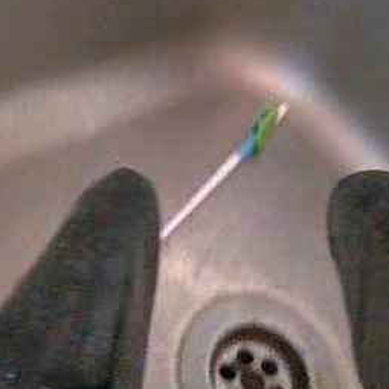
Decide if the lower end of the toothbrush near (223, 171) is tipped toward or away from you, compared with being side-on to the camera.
toward me
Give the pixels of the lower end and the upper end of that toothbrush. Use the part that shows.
(160, 238) and (286, 103)
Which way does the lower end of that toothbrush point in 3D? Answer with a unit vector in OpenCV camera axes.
(-0.59, 0.62, -0.51)
